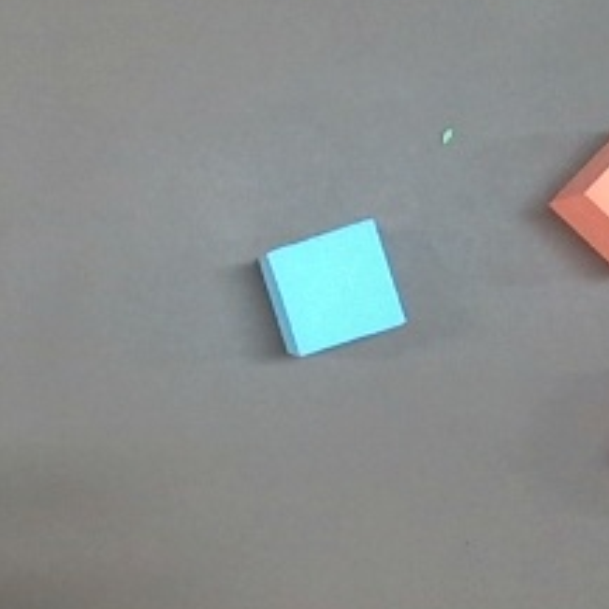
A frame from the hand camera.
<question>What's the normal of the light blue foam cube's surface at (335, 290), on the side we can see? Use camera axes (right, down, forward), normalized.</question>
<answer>(0.12, -0.03, -0.99)</answer>
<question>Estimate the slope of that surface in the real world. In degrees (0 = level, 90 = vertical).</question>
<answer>1 degree.</answer>
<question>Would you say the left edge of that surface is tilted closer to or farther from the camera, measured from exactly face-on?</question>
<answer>Closer.</answer>
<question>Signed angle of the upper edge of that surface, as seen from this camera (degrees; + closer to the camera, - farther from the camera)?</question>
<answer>-3</answer>
